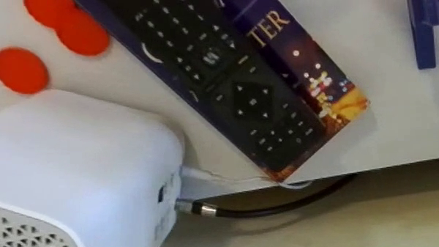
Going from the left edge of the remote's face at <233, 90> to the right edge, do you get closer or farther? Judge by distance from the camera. Closer
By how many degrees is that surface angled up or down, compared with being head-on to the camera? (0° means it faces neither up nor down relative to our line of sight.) 12° down
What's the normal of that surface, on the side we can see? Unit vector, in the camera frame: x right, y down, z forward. x=-0.16, y=0.26, z=-0.95
